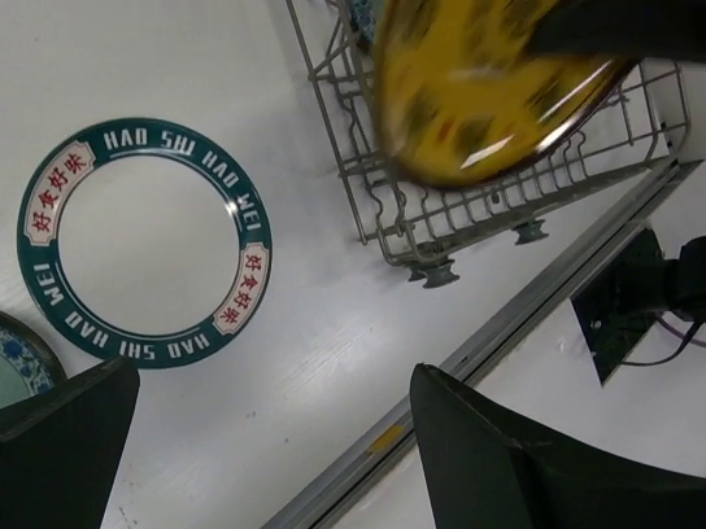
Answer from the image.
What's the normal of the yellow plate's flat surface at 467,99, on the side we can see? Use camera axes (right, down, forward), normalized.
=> (0.21, 0.29, -0.93)
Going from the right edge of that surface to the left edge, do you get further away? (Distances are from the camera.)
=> No
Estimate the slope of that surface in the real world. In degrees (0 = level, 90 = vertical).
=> 31°
